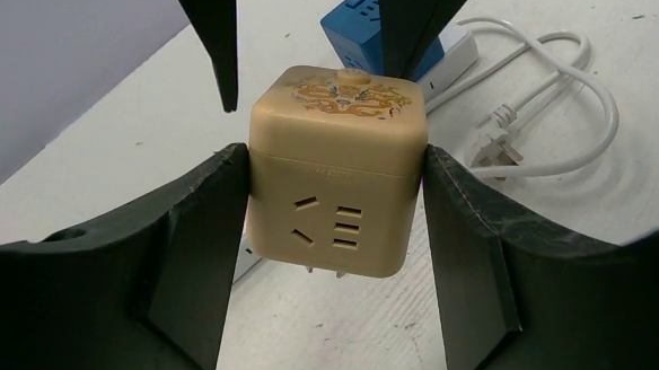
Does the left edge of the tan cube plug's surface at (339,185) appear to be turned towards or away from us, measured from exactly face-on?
away
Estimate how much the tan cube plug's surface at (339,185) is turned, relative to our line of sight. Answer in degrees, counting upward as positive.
-29
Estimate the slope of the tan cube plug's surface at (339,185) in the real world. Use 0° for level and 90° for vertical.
64°
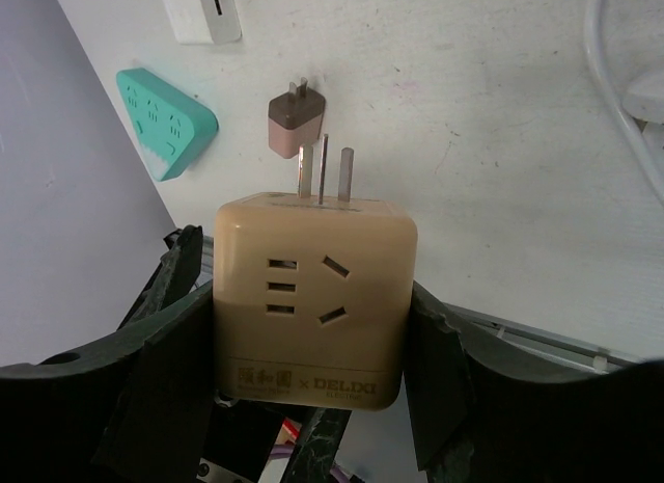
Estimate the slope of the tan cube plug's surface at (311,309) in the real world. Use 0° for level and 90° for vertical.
47°
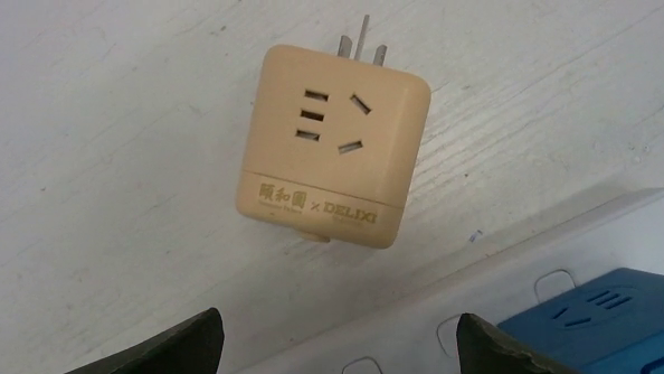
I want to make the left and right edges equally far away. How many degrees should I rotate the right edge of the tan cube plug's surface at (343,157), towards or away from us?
turn it 3° away from us
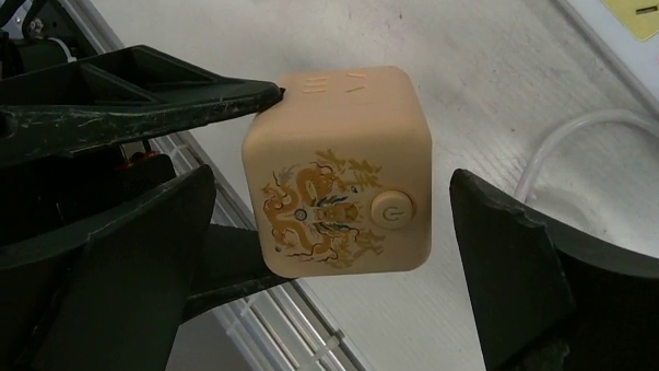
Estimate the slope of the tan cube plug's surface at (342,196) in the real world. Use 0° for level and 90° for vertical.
33°
